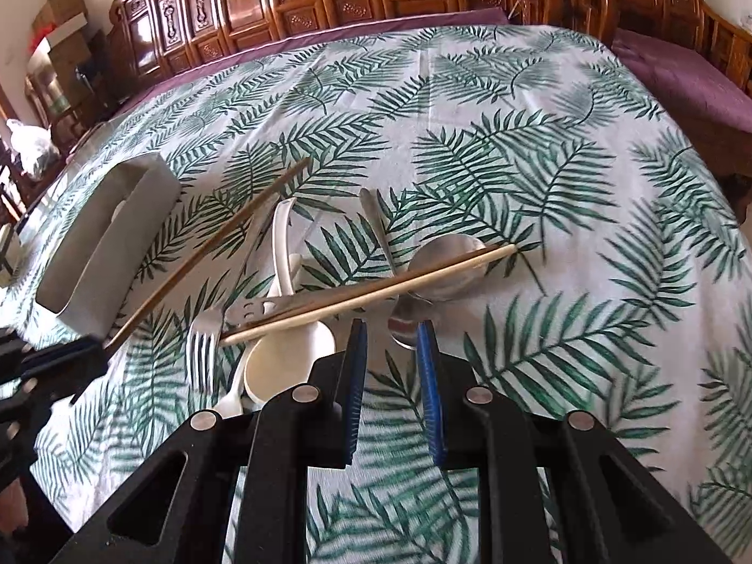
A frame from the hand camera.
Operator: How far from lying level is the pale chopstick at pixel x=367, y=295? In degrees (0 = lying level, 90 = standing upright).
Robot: 0 deg.
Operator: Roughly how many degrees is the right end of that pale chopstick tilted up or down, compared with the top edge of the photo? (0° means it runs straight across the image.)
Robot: Up by 18 deg.
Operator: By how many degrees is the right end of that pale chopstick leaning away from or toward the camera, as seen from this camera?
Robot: Toward by 6 deg.
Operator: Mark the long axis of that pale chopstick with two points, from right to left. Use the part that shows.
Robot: x=515, y=245 and x=218, y=340
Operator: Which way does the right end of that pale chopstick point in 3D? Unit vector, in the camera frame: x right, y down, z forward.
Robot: x=0.95, y=-0.31, z=-0.05
